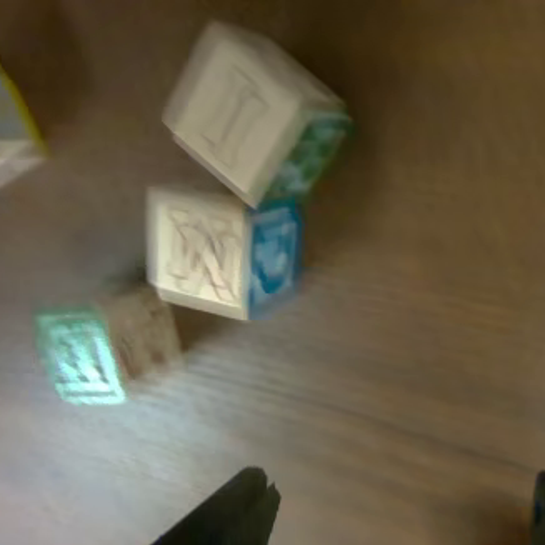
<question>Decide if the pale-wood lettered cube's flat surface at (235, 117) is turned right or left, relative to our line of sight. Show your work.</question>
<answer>Normal (right, down, forward): x=-0.50, y=0.23, z=-0.83
Result: Left.</answer>
